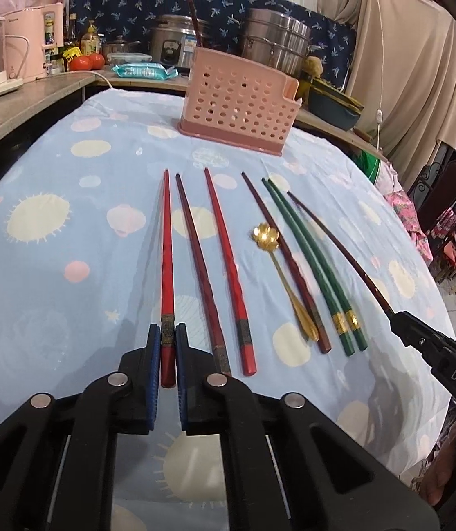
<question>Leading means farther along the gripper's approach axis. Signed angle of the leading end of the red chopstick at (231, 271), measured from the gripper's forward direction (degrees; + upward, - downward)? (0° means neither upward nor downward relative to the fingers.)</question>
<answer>36</answer>
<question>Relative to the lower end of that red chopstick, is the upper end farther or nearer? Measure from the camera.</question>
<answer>Farther</answer>
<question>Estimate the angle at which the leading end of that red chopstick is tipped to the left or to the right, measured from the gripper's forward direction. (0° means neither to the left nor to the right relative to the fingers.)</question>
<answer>2° to the left</answer>
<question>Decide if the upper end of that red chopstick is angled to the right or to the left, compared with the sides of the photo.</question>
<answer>To the left</answer>
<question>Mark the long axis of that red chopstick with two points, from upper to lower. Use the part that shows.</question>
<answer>(205, 168) and (250, 375)</answer>
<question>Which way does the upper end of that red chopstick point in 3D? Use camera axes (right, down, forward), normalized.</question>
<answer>[-0.17, -0.79, 0.59]</answer>
